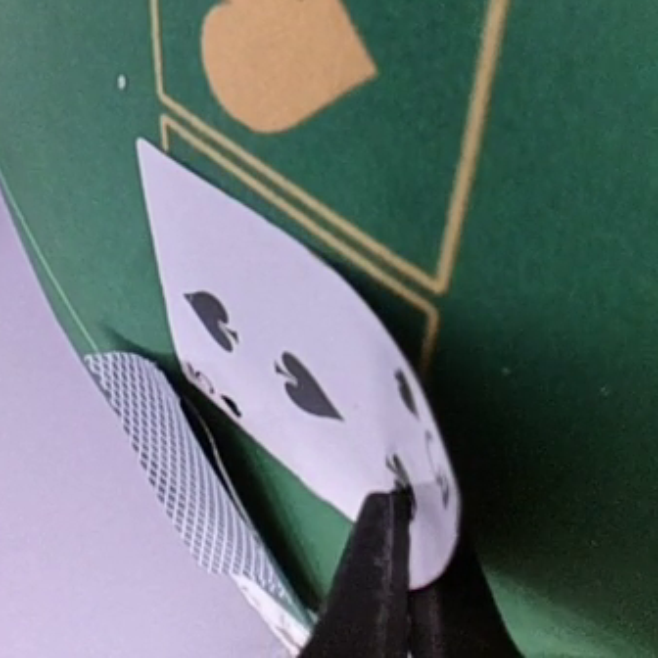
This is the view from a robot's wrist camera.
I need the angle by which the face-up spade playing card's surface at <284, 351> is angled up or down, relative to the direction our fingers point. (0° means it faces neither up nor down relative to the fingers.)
4 deg down.

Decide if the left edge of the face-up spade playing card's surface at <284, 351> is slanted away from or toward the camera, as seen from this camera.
Away.

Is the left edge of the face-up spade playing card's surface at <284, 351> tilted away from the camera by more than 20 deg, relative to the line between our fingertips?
Yes.

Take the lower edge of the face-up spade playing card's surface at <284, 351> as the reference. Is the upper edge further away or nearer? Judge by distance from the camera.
Nearer.

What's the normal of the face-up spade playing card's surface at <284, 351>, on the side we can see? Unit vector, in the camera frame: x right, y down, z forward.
[-0.73, 0.50, -0.47]

